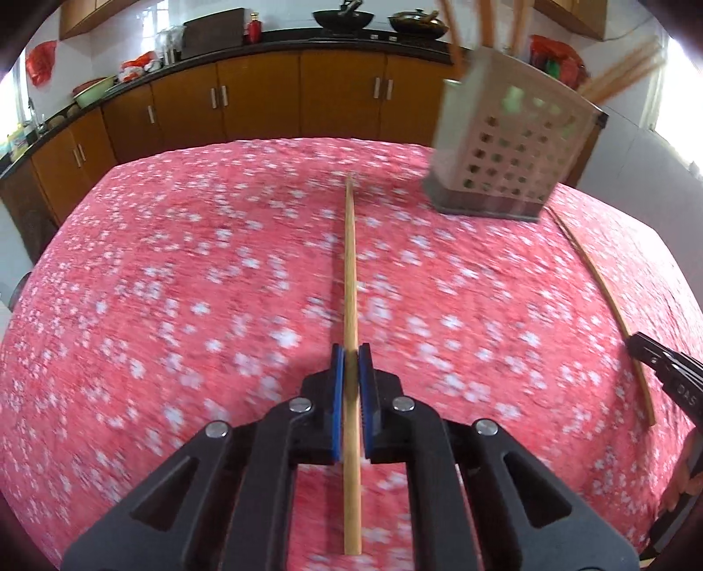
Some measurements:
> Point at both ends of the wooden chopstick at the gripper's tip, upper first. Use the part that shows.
(349, 175) and (352, 555)
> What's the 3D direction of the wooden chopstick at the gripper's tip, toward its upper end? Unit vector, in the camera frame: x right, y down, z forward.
[-0.01, -0.79, 0.61]
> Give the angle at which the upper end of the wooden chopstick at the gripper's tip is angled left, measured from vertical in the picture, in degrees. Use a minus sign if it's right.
0
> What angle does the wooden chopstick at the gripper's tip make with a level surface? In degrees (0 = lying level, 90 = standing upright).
0 deg
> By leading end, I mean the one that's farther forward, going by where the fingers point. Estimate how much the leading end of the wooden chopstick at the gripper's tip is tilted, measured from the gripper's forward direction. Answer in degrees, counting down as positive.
-37
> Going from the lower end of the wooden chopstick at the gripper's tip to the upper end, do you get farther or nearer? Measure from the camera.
farther
